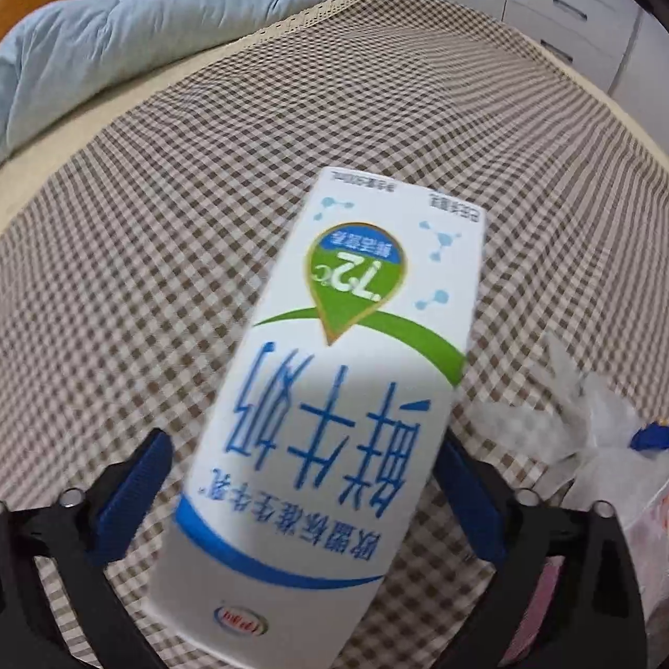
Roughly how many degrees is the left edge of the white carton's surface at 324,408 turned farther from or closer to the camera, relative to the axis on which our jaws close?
10 degrees farther
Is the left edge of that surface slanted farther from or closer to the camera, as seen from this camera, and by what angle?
5 degrees farther
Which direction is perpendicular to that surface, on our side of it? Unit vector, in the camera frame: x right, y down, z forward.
[-0.05, -0.32, -0.95]
